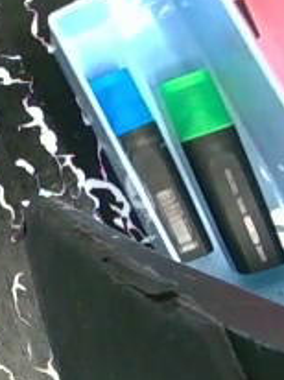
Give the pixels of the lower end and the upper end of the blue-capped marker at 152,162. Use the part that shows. 199,257 and 108,72
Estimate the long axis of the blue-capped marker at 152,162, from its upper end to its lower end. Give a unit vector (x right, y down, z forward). (0.40, 0.90, 0.17)
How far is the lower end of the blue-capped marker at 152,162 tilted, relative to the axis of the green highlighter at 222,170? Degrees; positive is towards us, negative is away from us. -2
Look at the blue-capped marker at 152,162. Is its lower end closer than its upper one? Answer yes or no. no
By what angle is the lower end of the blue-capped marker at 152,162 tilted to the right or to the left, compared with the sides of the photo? 26 degrees right
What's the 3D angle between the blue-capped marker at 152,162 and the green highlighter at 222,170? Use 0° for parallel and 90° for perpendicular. 4 degrees
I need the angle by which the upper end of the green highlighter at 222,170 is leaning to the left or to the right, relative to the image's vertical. 23 degrees left
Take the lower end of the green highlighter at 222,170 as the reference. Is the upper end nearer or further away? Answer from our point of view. nearer
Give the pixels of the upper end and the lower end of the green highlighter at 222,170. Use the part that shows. 181,76 and 265,270
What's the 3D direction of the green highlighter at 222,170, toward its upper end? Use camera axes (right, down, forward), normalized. (-0.35, -0.93, -0.14)
